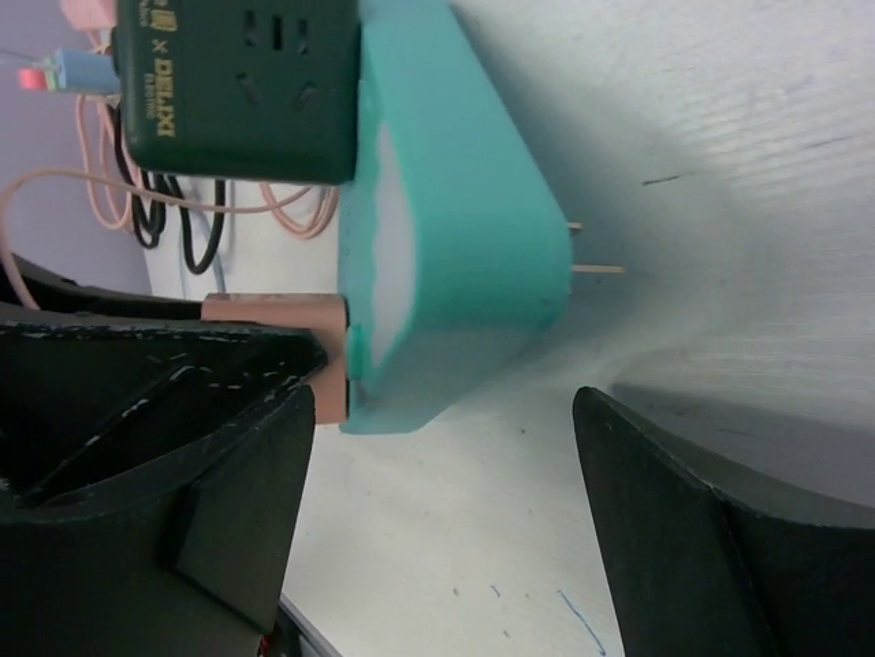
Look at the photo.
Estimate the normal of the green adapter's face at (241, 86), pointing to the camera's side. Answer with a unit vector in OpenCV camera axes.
x=0.23, y=0.25, z=-0.94

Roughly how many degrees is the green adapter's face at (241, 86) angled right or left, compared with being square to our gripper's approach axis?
18° right.

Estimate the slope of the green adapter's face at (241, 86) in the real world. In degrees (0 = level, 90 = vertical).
65°.

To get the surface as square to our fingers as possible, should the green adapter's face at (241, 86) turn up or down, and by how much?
Turn it 34° down.

